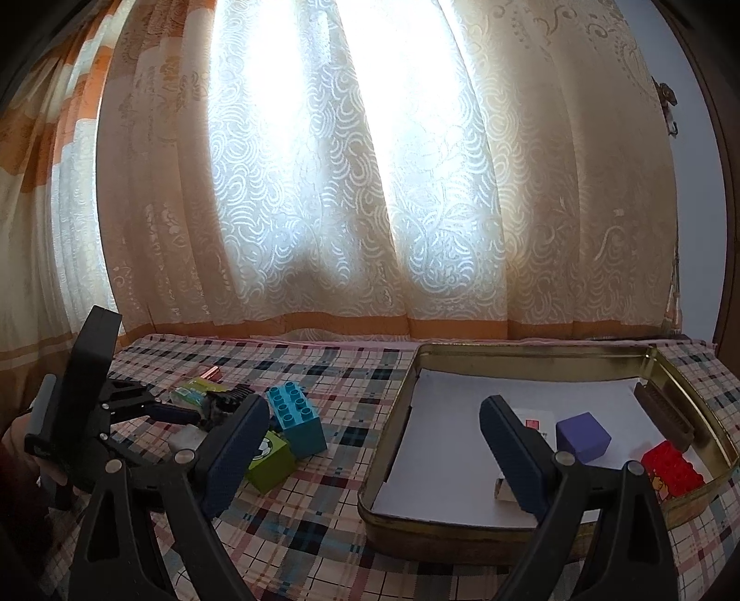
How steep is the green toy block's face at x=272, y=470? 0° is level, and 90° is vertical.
89°
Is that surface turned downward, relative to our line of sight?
yes
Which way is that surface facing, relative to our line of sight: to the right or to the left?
to the right
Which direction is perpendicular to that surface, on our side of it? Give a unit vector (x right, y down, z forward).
(0.79, 0.09, -0.60)
